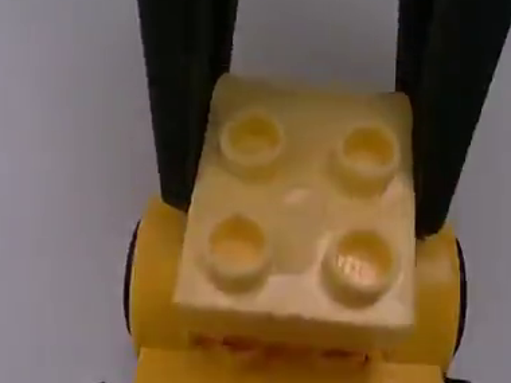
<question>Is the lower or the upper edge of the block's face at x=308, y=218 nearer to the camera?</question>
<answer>The lower edge</answer>
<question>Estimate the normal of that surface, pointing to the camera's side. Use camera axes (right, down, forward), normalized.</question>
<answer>[-0.03, -0.44, -0.90]</answer>
